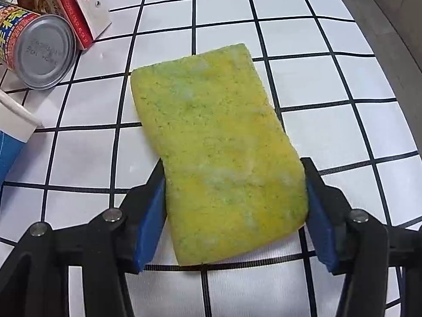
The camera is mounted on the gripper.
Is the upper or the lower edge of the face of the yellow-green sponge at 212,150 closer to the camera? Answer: lower
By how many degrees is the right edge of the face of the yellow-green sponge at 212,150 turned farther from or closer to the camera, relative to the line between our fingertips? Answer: closer by 1 degree
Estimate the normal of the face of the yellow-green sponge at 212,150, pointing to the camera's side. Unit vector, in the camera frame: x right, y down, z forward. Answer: (-0.08, -0.31, -0.95)
